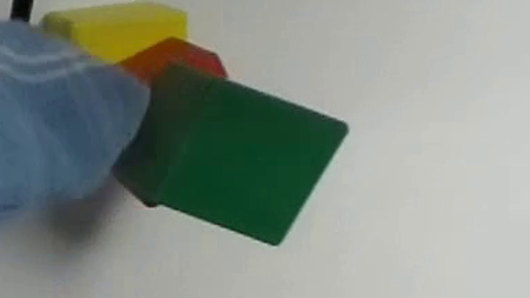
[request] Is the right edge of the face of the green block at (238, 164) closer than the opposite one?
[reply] no
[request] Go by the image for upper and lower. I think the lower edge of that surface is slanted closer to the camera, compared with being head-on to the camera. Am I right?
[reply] no
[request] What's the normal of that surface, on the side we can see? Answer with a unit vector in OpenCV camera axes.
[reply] [0.20, 0.34, -0.92]
